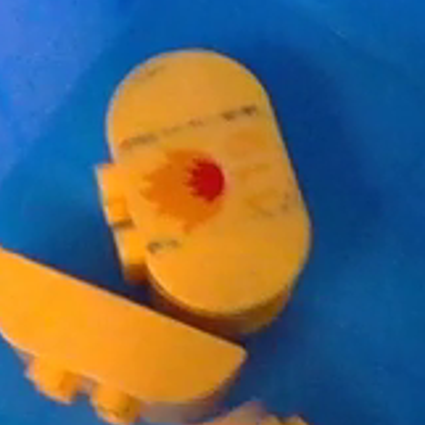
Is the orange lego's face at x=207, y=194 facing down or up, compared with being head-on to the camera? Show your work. Normal (right, down, forward): x=0.02, y=-0.32, z=-0.95
Result: Up
